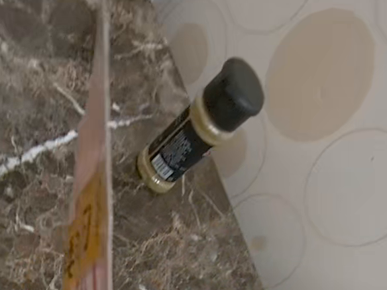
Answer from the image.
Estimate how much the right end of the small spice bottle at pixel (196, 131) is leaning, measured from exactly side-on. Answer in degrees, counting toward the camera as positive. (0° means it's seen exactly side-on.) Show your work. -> Ends: right (255, 74); left (143, 181)
Axis, left to right (right, down, forward): (0.68, -0.53, -0.51)
Result: 30
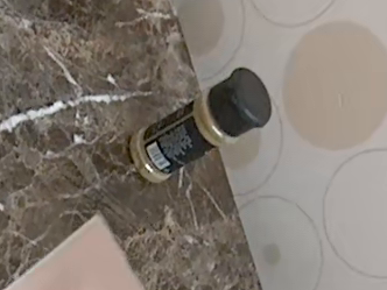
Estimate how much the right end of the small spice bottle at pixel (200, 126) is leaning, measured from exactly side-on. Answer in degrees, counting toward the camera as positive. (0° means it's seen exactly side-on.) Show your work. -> Ends: right (265, 88); left (135, 164)
Axis, left to right (right, down, forward): (0.75, -0.40, -0.53)
Result: 32
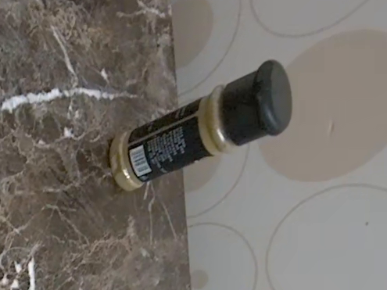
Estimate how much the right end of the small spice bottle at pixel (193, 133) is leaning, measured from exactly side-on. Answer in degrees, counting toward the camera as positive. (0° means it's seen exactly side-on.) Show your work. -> Ends: right (291, 91); left (111, 169)
Axis, left to right (right, down, forward): (0.88, -0.27, -0.40)
Result: 24
